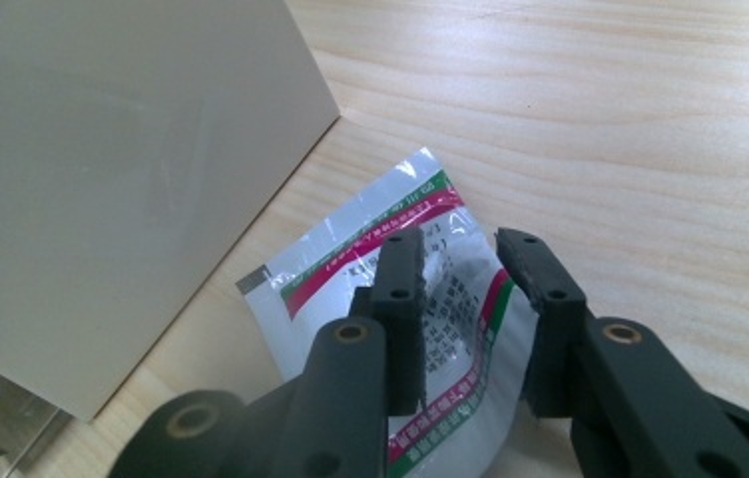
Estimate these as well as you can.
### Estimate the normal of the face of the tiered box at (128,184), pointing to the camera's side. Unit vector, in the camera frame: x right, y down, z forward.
(0.79, 0.34, -0.52)

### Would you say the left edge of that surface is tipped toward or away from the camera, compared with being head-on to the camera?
toward

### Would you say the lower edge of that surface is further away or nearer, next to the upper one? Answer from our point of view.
further away

